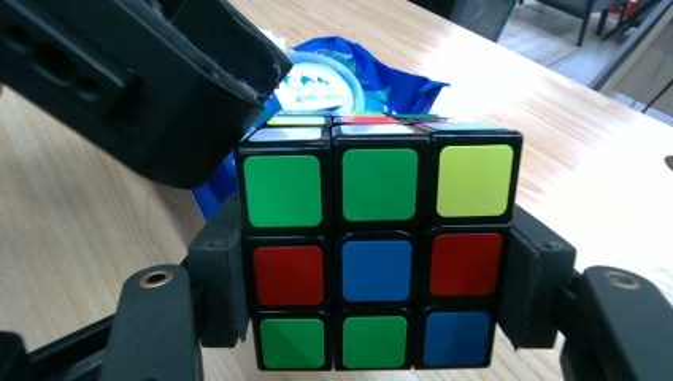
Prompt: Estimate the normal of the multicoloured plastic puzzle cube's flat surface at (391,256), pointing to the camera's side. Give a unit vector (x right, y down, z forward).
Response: x=0.05, y=0.27, z=-0.96

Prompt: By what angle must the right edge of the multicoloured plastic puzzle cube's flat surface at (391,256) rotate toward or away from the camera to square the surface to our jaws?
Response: turn it 2 degrees toward the camera

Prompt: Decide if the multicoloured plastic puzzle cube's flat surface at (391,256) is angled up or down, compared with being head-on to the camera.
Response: down

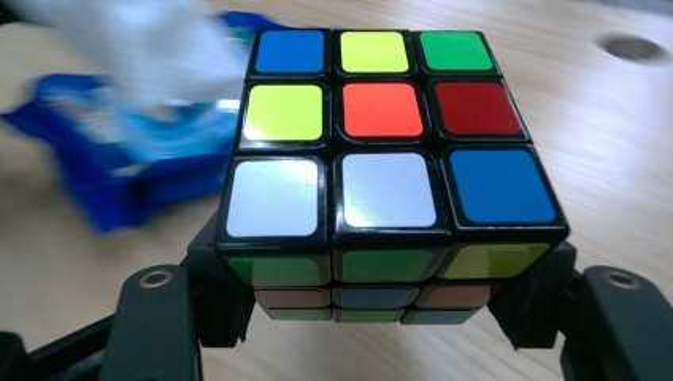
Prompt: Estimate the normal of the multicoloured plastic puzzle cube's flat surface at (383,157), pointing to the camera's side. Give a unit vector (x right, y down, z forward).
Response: x=-0.02, y=-0.48, z=-0.88

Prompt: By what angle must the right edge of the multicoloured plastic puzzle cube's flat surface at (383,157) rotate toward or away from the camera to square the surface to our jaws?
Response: turn it 2 degrees away from the camera

